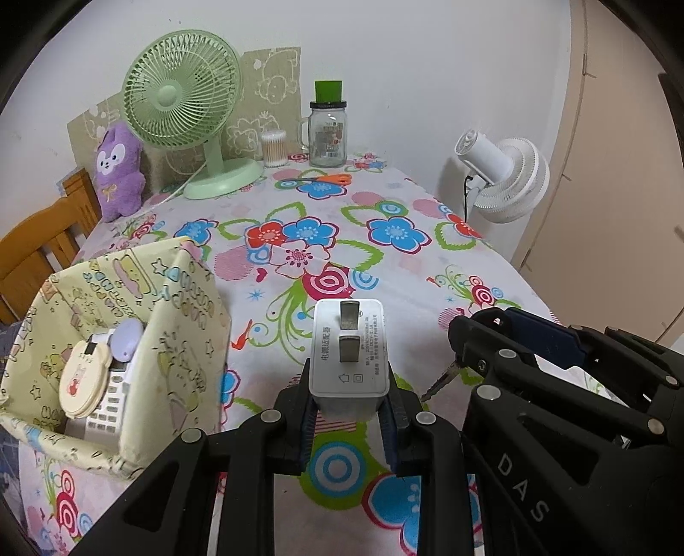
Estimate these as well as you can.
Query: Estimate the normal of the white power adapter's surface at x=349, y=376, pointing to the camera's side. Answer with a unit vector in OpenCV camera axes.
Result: x=0.00, y=-0.65, z=-0.76
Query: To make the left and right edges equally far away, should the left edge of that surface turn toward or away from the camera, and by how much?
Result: Turn it away from the camera by 1°
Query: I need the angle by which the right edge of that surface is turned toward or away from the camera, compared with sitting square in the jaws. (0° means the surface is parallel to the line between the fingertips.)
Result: Toward by 1°
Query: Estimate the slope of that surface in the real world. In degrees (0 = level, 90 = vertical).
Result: 6°
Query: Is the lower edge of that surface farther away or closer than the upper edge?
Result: Closer
